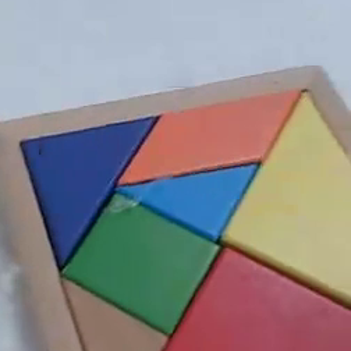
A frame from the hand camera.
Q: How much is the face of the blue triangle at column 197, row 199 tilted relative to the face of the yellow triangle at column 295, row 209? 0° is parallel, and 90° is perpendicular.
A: 3 degrees
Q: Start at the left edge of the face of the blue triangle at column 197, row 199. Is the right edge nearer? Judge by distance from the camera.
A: nope
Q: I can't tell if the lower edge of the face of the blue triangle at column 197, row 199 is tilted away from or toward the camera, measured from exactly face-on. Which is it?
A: toward
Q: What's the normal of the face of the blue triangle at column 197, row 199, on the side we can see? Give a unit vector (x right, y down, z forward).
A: [0.22, -0.58, -0.79]
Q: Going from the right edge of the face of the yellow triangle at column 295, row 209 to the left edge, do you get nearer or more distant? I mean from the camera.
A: nearer
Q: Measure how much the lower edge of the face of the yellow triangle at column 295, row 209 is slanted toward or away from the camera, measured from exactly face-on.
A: 32 degrees toward
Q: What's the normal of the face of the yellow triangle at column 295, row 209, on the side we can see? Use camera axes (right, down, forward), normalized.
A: [0.25, -0.54, -0.80]
